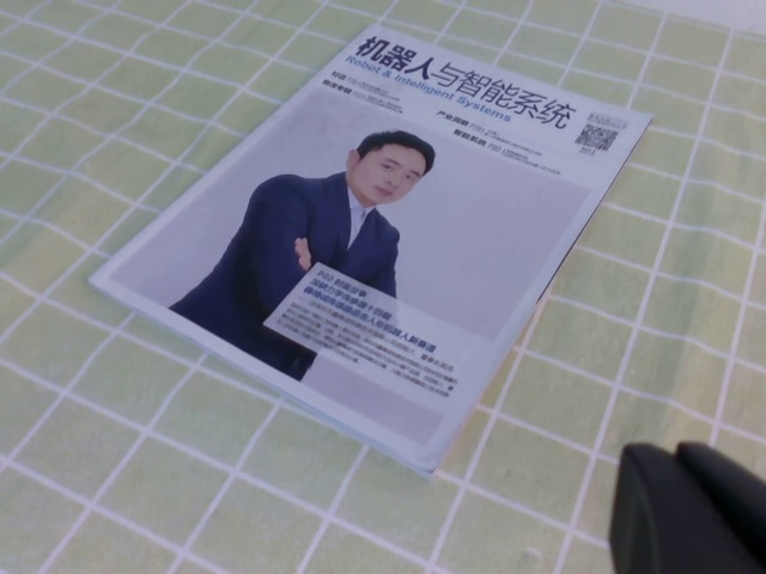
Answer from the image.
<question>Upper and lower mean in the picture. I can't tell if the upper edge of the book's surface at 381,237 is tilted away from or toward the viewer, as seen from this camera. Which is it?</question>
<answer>away from the viewer</answer>
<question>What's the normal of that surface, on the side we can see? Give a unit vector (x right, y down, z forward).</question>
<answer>(0.00, -0.61, -0.79)</answer>
